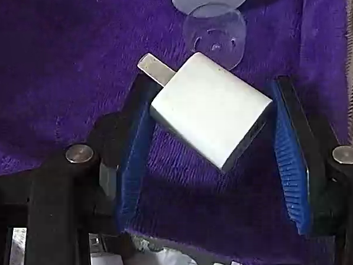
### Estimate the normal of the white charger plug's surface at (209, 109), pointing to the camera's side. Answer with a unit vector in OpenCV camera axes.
(-0.20, -0.14, -0.97)

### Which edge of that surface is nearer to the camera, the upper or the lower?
lower

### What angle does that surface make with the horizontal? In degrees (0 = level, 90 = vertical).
7 degrees

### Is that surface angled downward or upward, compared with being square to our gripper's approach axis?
up

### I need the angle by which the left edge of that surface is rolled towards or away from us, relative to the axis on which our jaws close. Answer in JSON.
{"direction": "away", "degrees": 6}

